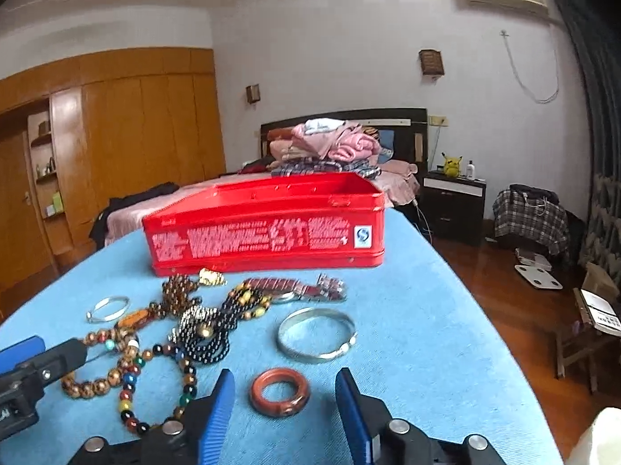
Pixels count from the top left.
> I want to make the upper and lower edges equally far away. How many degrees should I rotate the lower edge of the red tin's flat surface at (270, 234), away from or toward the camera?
turn it toward the camera by 17 degrees
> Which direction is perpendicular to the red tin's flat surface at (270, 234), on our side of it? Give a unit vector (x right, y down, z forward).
(-0.04, 0.28, -0.96)
